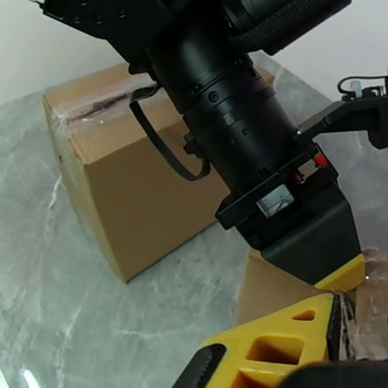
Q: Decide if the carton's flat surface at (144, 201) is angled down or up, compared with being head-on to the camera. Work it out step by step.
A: Normal (right, down, forward): [0.64, 0.52, -0.57]
Result: Down
